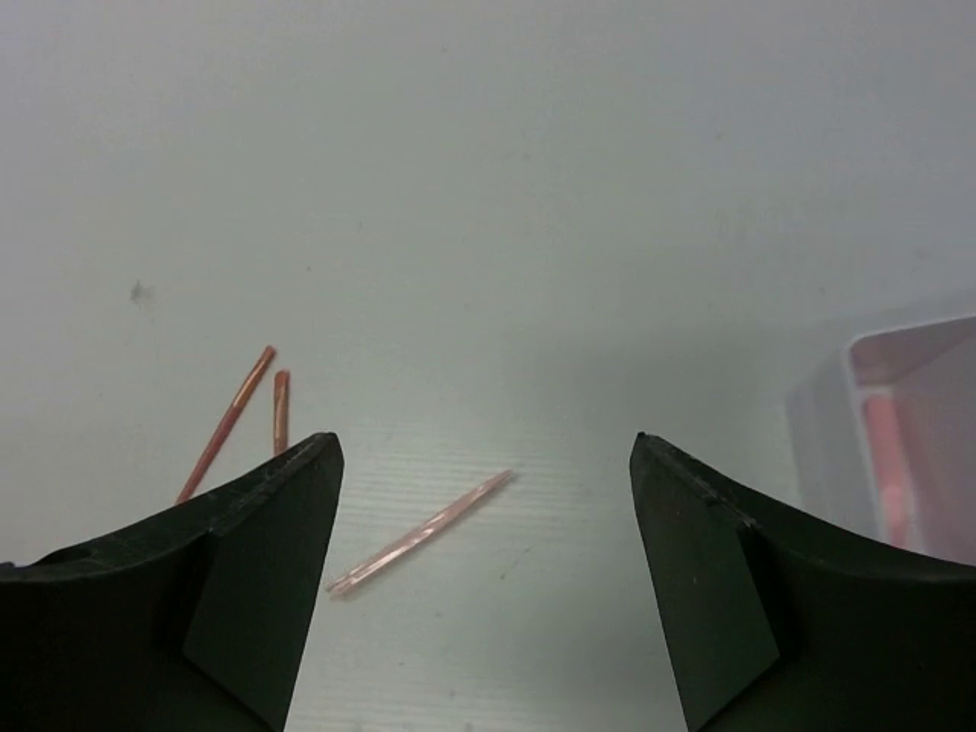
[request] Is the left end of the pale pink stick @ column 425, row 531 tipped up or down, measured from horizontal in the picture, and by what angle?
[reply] 34° down
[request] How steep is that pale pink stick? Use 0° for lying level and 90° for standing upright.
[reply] 1°
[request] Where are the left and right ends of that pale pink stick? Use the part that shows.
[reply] column 330, row 596 and column 512, row 471
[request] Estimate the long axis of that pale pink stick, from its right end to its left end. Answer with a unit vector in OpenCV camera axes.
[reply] x=-0.83, y=0.56, z=-0.03
